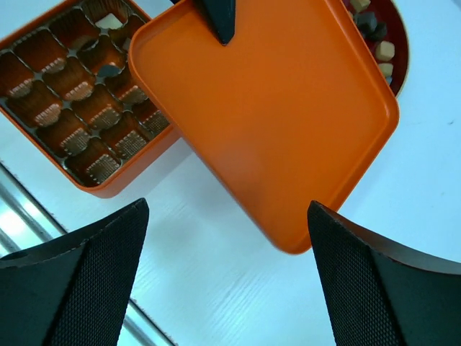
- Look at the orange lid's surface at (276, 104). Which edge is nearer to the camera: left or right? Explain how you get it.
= Normal (right, down, forward): x=0.48, y=-0.04, z=-0.88
Result: Left
